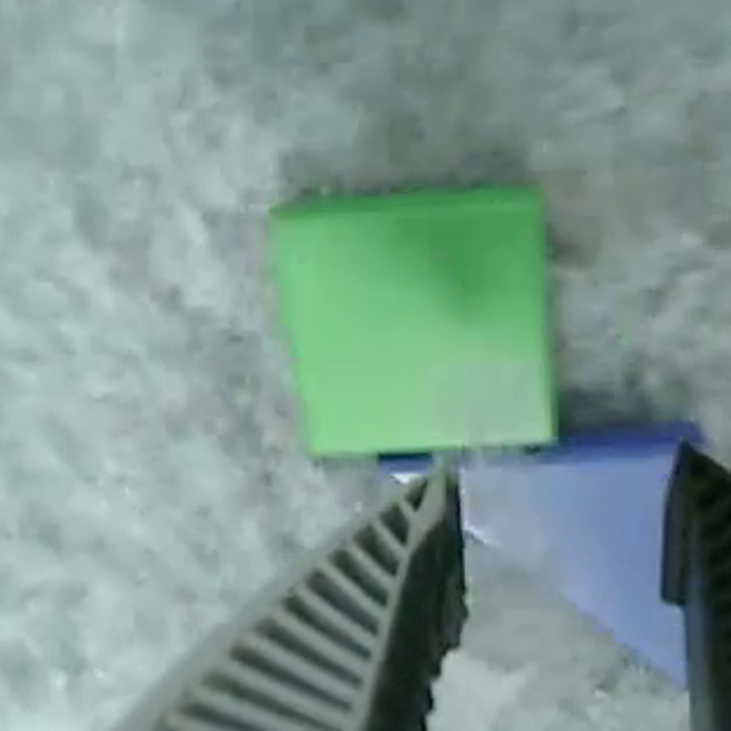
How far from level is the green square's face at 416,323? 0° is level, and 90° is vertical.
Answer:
1°.
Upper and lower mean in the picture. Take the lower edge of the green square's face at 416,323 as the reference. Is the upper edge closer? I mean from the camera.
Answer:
Yes.
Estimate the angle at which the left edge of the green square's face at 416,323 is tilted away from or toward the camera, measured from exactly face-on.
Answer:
Away by 7°.
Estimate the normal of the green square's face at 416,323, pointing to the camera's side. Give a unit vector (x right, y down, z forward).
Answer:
x=-0.15, y=0.43, z=-0.89
